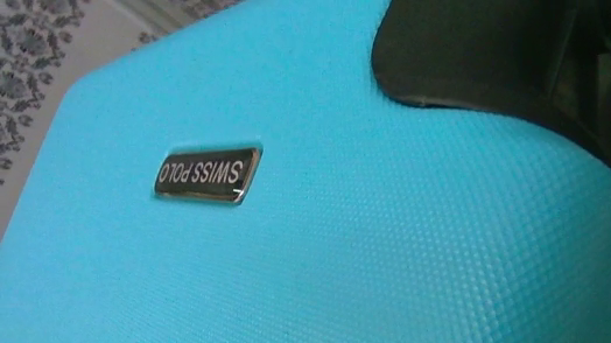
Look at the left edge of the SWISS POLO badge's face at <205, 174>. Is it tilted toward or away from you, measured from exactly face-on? away
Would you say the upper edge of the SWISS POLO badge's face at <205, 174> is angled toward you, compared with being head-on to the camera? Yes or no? no
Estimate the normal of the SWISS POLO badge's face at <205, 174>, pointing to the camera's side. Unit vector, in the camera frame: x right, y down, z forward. x=-0.68, y=-0.45, z=-0.58
